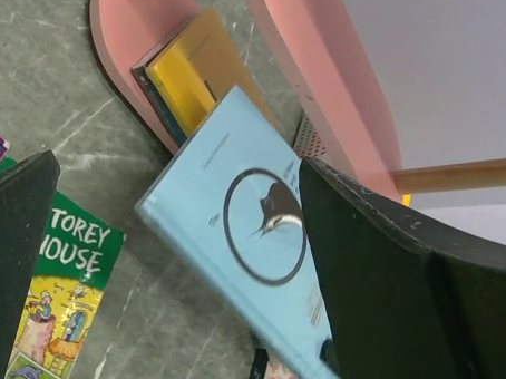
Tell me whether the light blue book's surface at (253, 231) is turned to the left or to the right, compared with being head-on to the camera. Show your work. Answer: Normal (right, down, forward): x=0.69, y=-0.17, z=-0.70
Result: to the right
